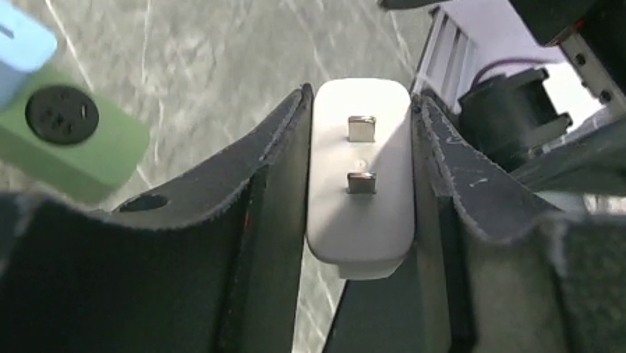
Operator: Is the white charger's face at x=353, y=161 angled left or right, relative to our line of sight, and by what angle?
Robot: 0 degrees
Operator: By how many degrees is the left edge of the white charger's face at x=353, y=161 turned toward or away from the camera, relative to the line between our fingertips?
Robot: toward by 4 degrees
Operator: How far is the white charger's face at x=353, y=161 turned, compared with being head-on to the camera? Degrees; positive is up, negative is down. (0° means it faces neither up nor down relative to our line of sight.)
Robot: 21
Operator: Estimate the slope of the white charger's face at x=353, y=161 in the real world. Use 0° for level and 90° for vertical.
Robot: 44 degrees
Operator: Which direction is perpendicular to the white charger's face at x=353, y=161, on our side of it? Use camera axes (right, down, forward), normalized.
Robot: (-0.06, -0.34, -0.94)
